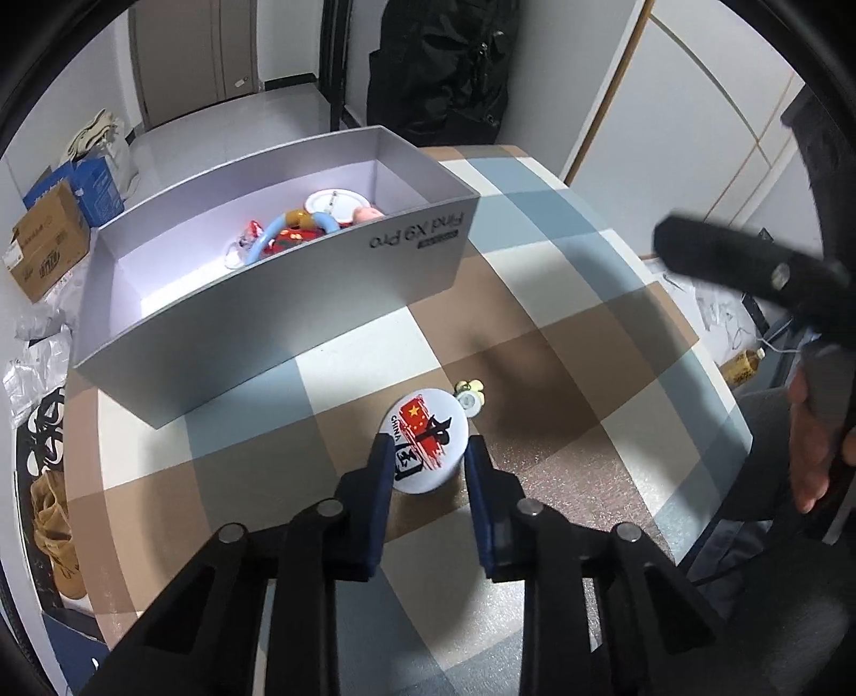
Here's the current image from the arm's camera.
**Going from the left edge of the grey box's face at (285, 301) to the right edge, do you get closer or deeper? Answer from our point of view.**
Deeper

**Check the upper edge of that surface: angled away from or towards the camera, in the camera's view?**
Towards

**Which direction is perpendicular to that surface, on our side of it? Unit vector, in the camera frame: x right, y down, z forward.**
x=0.55, y=0.75, z=-0.37

